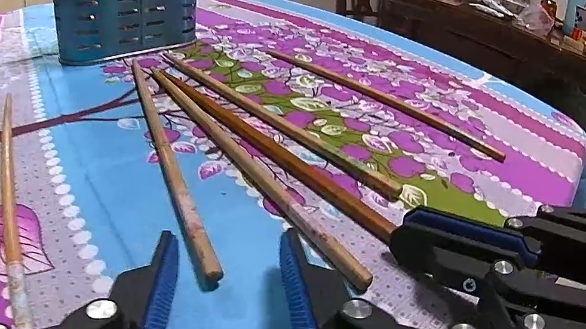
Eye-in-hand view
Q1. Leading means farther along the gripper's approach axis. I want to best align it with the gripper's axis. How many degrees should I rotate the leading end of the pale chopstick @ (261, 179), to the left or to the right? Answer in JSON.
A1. {"turn": "right", "degrees": 29}

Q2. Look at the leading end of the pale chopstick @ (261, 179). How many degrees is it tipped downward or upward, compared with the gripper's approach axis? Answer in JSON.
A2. {"direction": "up", "degrees": 17}

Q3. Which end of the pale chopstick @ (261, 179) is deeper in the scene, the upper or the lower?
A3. The upper end.

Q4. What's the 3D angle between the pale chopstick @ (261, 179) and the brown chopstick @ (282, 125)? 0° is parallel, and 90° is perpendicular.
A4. 8°.

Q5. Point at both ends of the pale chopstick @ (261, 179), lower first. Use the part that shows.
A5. (368, 287) and (153, 70)

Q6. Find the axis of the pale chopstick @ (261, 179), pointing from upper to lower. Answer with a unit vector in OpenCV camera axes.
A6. (0.59, 0.52, -0.62)

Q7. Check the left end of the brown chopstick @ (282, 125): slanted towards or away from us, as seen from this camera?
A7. Away.

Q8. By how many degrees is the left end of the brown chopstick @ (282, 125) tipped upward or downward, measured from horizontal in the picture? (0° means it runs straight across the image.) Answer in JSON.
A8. {"direction": "up", "degrees": 31}

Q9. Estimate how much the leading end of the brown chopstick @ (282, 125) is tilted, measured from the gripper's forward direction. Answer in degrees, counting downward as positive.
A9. -17

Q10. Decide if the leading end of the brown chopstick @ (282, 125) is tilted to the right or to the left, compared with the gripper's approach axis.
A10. Left.

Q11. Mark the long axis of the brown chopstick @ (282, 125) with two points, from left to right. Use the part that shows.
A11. (163, 56) and (398, 197)

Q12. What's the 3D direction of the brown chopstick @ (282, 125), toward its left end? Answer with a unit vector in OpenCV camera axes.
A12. (-0.70, -0.47, 0.53)

